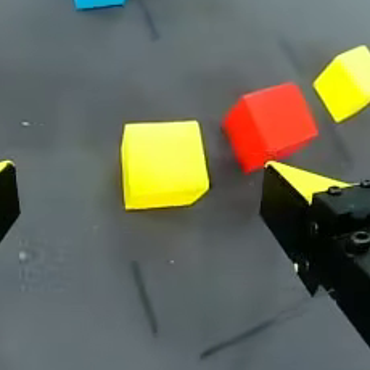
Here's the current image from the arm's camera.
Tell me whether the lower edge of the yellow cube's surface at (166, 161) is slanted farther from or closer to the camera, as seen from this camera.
Closer to the camera
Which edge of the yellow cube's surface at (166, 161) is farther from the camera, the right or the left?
The right edge
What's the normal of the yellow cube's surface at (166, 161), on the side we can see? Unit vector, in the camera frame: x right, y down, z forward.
(0.21, -0.22, -0.95)
